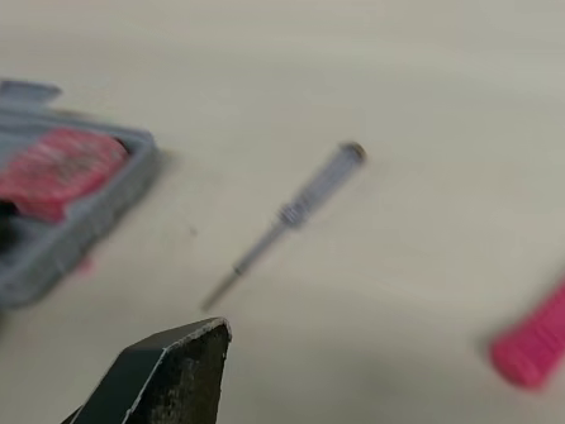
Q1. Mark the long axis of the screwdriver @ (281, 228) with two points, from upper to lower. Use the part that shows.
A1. (361, 147) and (200, 308)

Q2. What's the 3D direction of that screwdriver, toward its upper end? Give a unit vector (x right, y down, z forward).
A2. [0.58, -0.56, 0.58]

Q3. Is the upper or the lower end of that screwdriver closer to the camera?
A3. lower

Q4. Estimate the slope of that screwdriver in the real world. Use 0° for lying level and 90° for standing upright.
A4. 0°

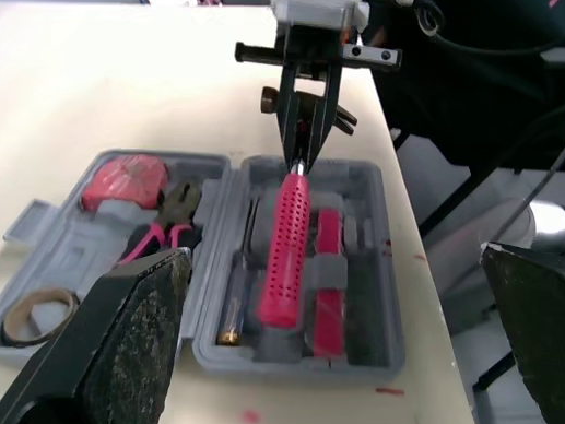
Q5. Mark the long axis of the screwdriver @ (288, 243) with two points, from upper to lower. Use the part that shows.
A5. (298, 160) and (278, 328)

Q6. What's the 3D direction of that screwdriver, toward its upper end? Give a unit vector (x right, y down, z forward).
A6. [0.11, -0.76, 0.65]

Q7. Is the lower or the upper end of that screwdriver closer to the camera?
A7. lower

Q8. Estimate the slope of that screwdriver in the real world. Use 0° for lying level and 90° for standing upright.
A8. 3°

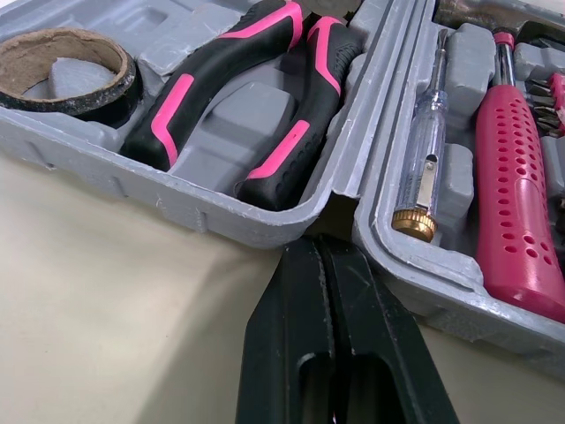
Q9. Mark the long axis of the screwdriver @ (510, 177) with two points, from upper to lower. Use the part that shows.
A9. (497, 31) and (522, 319)

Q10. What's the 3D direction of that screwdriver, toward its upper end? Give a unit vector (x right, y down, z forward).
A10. [0.34, -0.72, 0.60]

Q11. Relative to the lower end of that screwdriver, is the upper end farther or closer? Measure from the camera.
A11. farther

